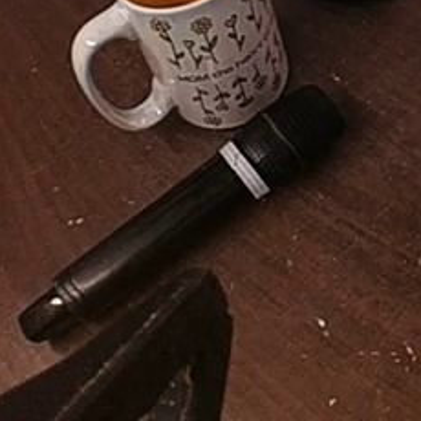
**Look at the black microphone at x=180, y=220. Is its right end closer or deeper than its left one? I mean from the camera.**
Closer.

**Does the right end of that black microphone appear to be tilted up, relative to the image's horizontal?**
Yep.

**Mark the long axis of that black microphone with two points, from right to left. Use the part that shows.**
x=335, y=104 and x=25, y=335

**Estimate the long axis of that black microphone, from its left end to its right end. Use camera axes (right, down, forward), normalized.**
x=0.79, y=-0.60, z=-0.08

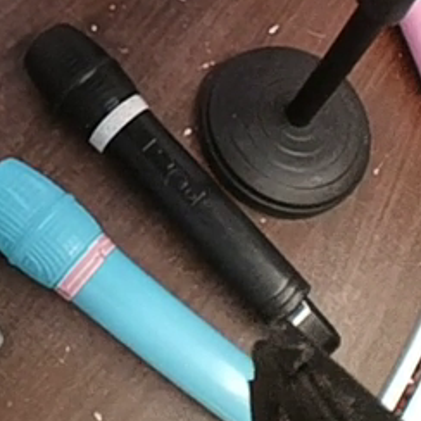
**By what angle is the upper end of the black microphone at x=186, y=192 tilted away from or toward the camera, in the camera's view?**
0 deg.

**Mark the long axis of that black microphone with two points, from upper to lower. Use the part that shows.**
x=39, y=34 and x=333, y=350

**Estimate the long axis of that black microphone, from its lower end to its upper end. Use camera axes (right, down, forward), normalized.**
x=-0.68, y=-0.73, z=-0.05

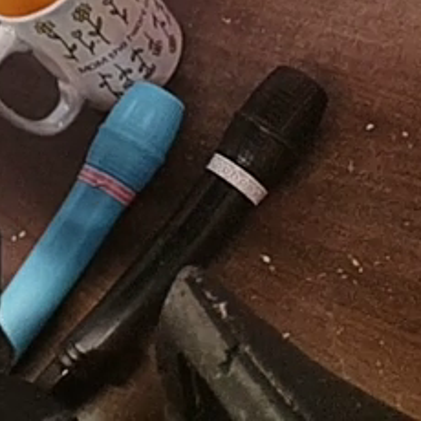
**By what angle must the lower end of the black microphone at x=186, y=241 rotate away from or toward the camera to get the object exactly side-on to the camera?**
Turn it toward the camera by 5 deg.

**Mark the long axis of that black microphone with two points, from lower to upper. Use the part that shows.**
x=48, y=393 and x=304, y=73

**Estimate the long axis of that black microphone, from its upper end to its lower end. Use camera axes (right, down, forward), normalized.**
x=-0.60, y=0.80, z=0.02

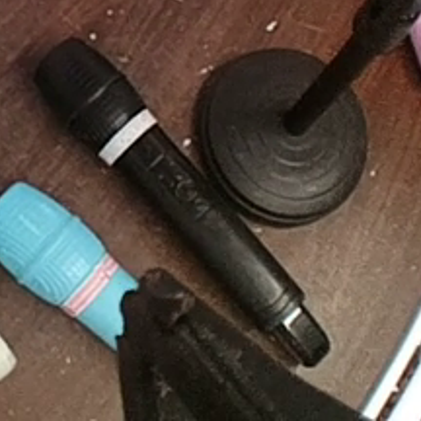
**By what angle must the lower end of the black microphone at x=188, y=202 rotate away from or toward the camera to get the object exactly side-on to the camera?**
Turn it toward the camera by 5 deg.

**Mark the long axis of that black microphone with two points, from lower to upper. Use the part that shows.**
x=322, y=357 and x=50, y=52

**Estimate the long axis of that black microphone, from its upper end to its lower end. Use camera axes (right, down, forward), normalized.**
x=0.67, y=0.73, z=0.11

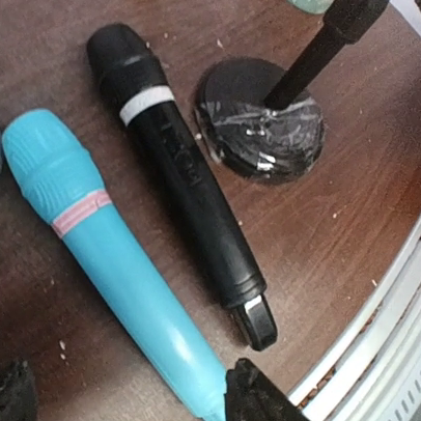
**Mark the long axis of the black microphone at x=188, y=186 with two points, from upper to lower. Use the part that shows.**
x=101, y=29 and x=266, y=347

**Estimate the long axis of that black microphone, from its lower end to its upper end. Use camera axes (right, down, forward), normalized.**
x=-0.46, y=-0.89, z=0.01

